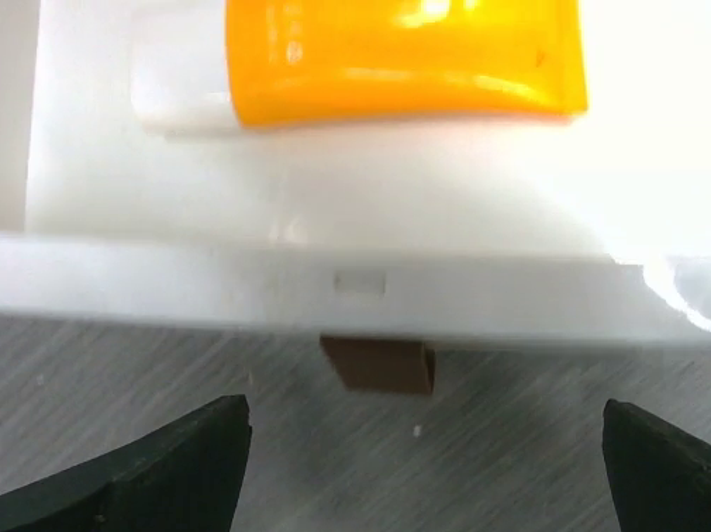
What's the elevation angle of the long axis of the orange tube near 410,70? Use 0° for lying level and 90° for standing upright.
8 degrees
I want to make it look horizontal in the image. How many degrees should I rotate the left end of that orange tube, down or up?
0 degrees
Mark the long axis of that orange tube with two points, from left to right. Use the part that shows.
228,70 and 590,71
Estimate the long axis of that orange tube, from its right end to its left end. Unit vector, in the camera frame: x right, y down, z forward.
x=-1.00, y=0.02, z=0.07
